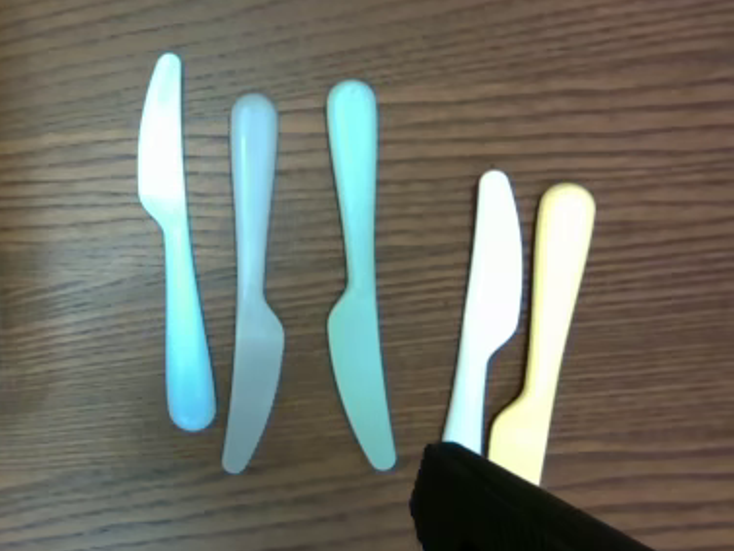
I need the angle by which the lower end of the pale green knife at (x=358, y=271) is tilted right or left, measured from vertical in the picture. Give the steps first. Ends: lower (x=361, y=468); upper (x=354, y=80)
Result: right by 1°
